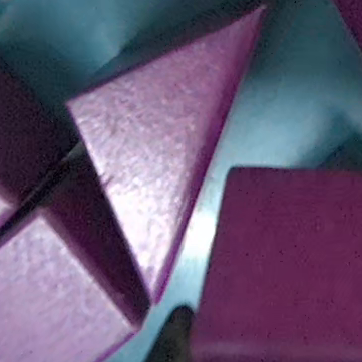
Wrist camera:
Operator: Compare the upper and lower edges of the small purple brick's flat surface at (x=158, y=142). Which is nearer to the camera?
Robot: Upper.
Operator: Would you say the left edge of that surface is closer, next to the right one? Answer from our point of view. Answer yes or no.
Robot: No.
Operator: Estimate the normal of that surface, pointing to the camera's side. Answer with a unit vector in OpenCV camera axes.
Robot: (-0.19, 0.37, -0.91)
